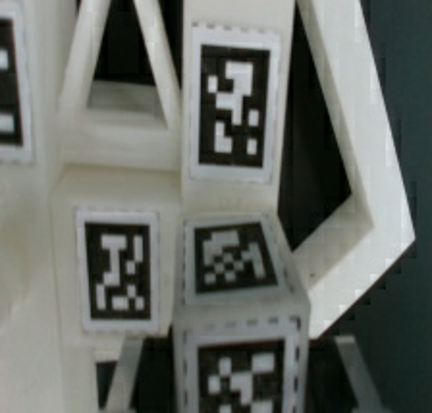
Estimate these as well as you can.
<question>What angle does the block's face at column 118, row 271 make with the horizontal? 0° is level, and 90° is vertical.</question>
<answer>2 deg</answer>
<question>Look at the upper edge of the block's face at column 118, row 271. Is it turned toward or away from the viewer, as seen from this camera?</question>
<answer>toward the viewer</answer>
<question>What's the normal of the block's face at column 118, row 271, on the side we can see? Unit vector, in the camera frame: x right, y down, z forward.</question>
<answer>(0.04, 0.36, -0.93)</answer>
